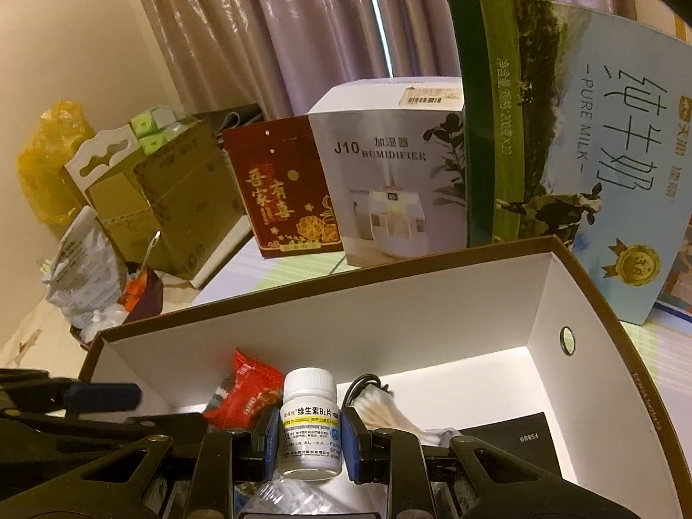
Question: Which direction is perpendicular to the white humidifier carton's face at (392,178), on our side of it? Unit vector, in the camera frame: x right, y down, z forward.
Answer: [-0.40, 0.62, -0.67]

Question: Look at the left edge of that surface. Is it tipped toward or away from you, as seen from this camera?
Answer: Away.

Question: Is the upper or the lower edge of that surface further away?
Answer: Lower.

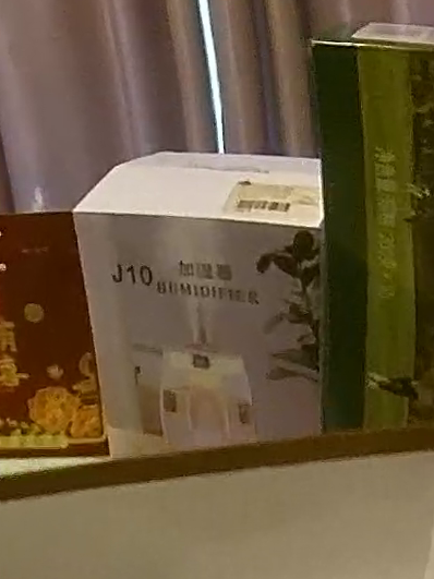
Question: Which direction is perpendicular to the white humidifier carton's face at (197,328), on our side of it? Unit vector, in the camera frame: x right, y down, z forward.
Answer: [-0.32, 0.38, -0.87]

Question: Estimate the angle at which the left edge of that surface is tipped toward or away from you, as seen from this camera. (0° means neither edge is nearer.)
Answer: 22 degrees away.

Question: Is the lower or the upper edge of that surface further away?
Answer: Lower.

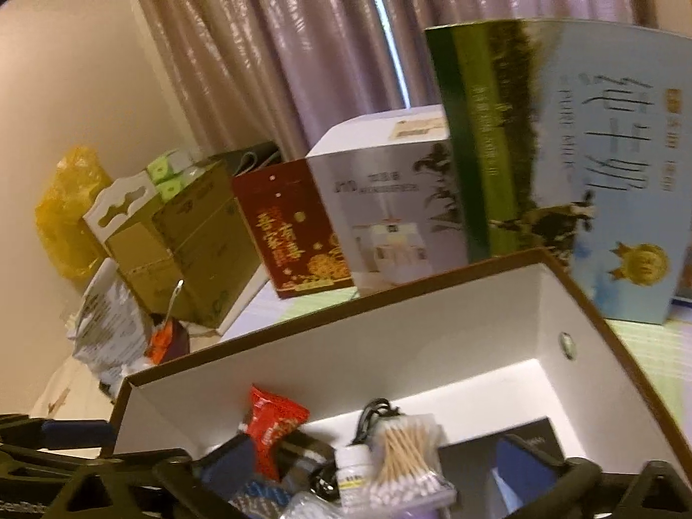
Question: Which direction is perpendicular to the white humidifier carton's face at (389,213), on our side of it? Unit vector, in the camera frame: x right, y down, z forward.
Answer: [-0.41, 0.59, -0.69]

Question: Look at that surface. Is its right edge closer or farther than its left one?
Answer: Closer.

